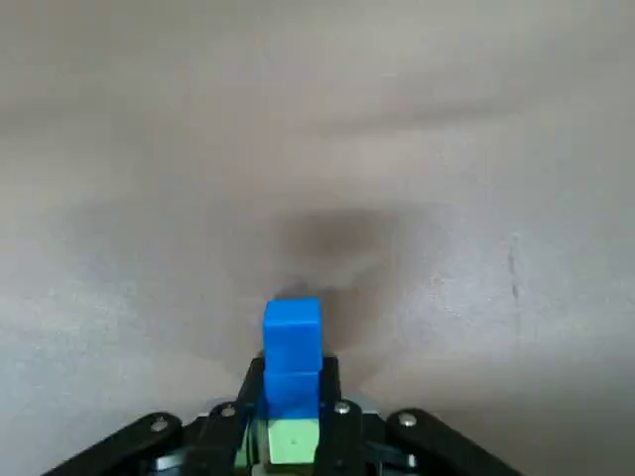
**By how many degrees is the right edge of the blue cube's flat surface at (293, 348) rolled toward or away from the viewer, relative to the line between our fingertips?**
away from the viewer by 4°

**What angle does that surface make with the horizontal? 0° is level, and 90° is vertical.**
5°

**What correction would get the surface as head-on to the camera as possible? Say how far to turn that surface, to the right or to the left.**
0°

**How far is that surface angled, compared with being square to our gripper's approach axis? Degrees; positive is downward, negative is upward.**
5

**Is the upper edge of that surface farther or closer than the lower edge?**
closer

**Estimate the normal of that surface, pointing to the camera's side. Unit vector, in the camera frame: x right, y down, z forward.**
(0.06, 0.20, -0.98)

